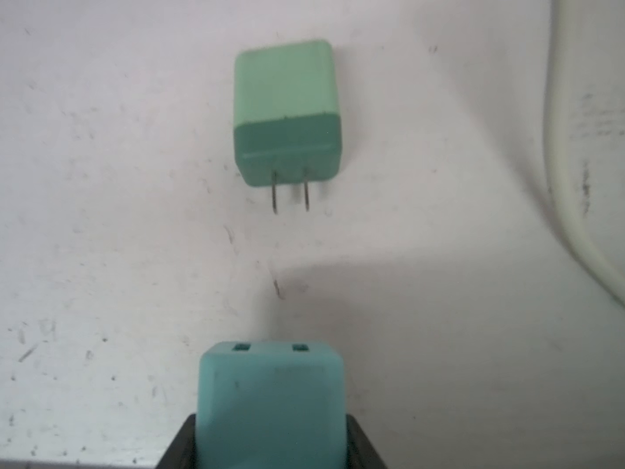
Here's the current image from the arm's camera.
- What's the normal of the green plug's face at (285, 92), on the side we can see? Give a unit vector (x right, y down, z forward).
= x=-0.04, y=-0.30, z=-0.95
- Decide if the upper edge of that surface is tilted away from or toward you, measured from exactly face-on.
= away
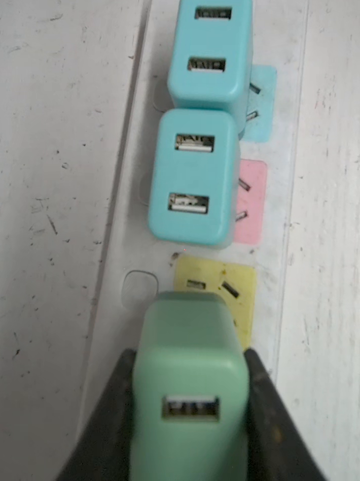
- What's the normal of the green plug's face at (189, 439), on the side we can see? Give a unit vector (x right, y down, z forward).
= x=0.00, y=0.14, z=-0.99
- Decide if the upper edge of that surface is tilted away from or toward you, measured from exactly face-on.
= toward
